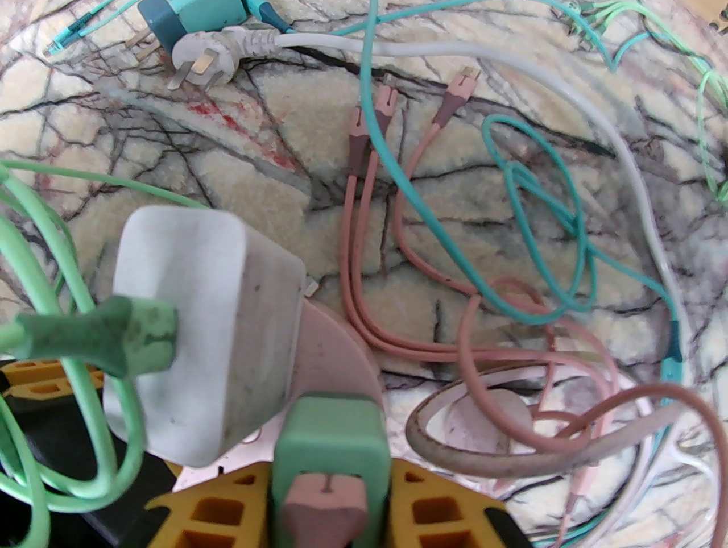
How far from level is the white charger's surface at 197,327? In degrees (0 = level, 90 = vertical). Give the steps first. Normal (right, down, forward): x=-0.02, y=-0.08, z=-1.00
Up: x=0.01, y=-0.06, z=-1.00
Result: 2°.
